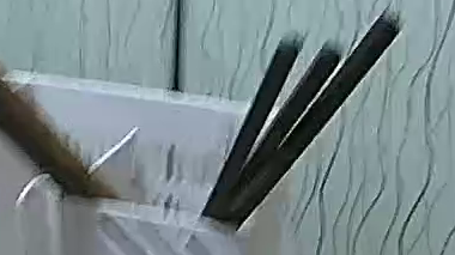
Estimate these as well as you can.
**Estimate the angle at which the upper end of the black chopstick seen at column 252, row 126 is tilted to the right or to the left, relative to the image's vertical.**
25° to the right

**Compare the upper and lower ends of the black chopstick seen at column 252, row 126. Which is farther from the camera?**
the lower end

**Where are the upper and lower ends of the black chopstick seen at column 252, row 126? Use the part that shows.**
column 294, row 35 and column 208, row 216

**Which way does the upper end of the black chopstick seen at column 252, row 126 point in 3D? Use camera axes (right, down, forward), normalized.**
x=0.29, y=-0.65, z=-0.71

